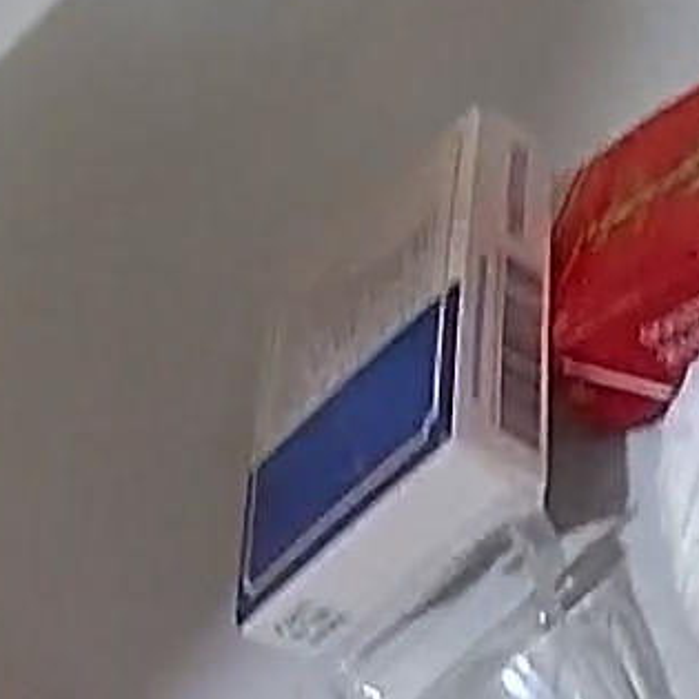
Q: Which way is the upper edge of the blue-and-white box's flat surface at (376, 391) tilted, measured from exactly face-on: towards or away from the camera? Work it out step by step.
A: Normal (right, down, forward): [-0.81, -0.44, -0.40]
Result: away
